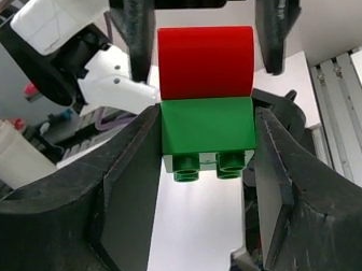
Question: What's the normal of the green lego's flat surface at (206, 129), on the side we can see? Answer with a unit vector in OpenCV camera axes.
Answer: [-0.03, -0.27, -0.96]

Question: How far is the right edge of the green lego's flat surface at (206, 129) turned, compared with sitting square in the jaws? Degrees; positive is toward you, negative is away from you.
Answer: -4

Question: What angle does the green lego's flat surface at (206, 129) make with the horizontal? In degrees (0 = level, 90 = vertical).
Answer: 47 deg

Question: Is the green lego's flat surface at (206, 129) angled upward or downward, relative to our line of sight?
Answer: upward

